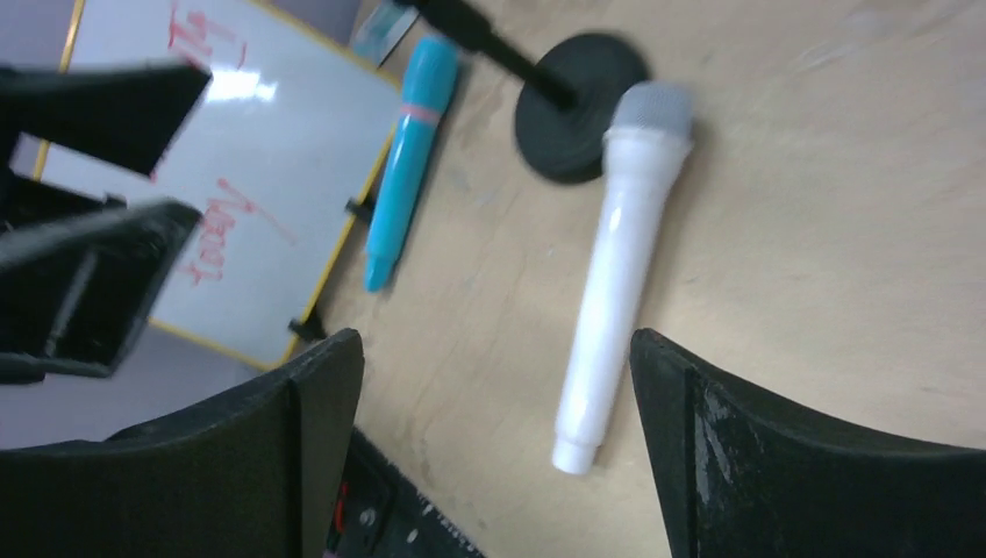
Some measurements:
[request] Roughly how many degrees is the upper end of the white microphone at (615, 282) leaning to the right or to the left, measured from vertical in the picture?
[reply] right by 13°
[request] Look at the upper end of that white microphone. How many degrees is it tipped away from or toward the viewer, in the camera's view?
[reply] toward by 2°
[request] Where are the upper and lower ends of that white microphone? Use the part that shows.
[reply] (661, 82) and (570, 473)
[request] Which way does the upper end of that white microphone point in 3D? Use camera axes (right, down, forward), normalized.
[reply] (0.20, -0.98, -0.08)
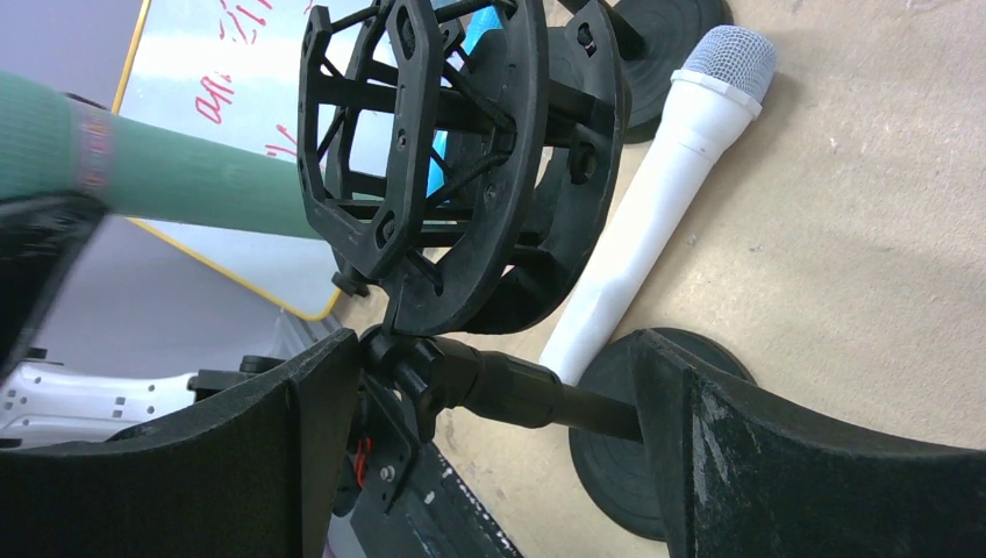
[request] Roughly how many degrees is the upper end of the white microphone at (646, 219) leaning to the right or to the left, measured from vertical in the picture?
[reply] right by 29°
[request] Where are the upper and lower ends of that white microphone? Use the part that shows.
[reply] (750, 30) and (557, 378)
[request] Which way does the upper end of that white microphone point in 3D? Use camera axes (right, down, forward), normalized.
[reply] (0.40, -0.86, -0.32)
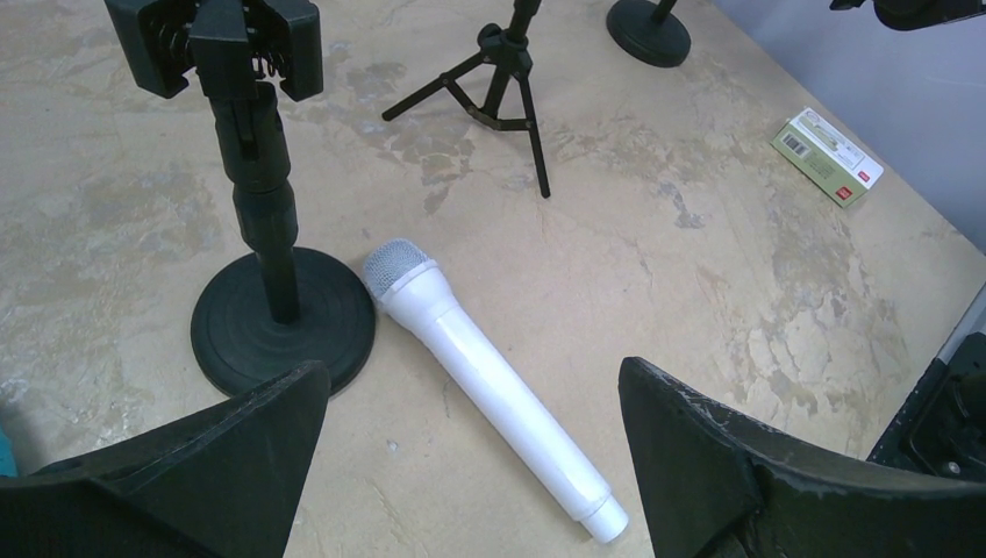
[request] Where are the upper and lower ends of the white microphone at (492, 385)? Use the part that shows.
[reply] (377, 248) and (618, 534)
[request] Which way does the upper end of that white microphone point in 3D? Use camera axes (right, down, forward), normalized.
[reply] (-0.65, -0.75, 0.13)
